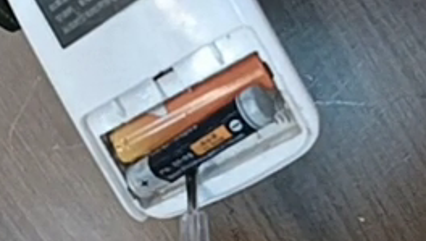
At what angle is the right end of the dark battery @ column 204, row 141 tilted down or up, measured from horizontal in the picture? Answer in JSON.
{"direction": "up", "degrees": 32}
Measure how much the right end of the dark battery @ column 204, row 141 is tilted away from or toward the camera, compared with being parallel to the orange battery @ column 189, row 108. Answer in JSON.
{"direction": "none", "degrees": 0}
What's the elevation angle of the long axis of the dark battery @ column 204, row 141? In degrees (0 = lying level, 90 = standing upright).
14°
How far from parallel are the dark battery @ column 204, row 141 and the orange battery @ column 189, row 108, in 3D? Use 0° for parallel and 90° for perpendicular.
1°
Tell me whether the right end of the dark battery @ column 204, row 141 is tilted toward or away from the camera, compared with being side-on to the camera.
Toward
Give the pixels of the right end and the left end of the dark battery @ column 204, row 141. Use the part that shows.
column 277, row 95 and column 131, row 186
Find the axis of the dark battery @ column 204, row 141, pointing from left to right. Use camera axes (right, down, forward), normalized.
x=0.81, y=-0.51, z=-0.30
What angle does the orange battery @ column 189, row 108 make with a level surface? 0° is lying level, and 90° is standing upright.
14°
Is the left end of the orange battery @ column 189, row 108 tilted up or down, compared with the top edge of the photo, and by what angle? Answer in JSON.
{"direction": "down", "degrees": 32}
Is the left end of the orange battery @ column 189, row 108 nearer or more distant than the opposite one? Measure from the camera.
More distant
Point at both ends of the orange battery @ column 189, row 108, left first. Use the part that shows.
column 115, row 154 and column 264, row 62
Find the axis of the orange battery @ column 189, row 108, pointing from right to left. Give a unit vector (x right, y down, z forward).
x=-0.81, y=0.50, z=0.30
